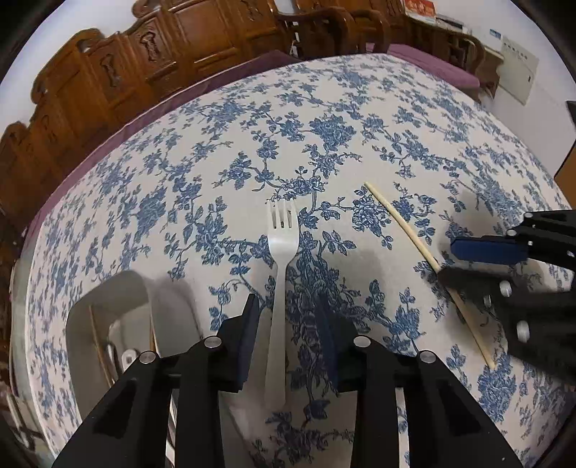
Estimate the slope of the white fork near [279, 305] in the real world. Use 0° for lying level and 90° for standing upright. 1 degree
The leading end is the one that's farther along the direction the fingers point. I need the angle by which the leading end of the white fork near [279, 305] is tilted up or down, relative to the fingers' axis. 50 degrees up
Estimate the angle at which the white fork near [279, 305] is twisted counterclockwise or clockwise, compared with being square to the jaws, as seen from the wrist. 4 degrees clockwise
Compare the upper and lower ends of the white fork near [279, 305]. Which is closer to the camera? the lower end
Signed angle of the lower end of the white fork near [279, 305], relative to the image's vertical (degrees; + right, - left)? -3
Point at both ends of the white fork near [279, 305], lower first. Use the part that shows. [273, 410] and [286, 199]
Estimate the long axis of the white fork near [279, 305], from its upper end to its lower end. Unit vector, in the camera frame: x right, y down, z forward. x=-0.05, y=0.89, z=-0.46
